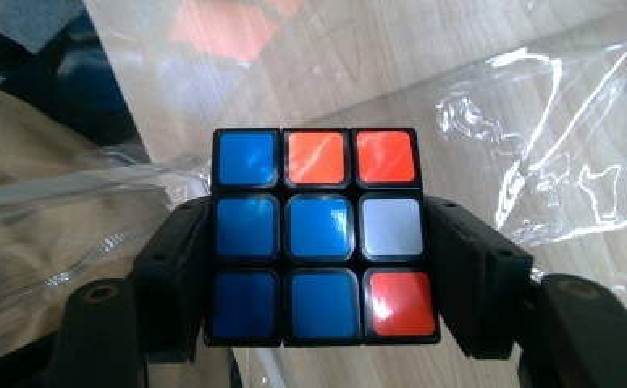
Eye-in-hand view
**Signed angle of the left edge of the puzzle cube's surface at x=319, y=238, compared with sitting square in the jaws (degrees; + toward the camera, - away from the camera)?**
-1

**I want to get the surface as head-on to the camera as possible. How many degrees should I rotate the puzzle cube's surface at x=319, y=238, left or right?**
turn it 5 deg left

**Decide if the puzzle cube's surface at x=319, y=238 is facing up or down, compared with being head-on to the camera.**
up

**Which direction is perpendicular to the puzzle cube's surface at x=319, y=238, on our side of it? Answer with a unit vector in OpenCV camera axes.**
x=0.06, y=-0.29, z=-0.95

